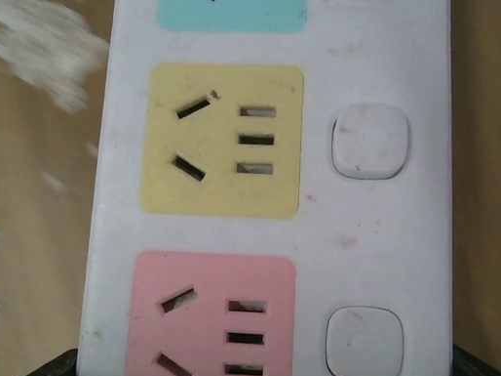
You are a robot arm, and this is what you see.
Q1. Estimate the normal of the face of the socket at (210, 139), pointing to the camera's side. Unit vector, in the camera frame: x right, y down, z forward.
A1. [-0.08, -0.24, -0.97]

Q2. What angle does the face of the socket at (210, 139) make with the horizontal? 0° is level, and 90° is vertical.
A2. 2 degrees.

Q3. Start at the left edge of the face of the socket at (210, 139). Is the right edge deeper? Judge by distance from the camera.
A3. Nope.

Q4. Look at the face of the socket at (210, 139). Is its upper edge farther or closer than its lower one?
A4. Farther.

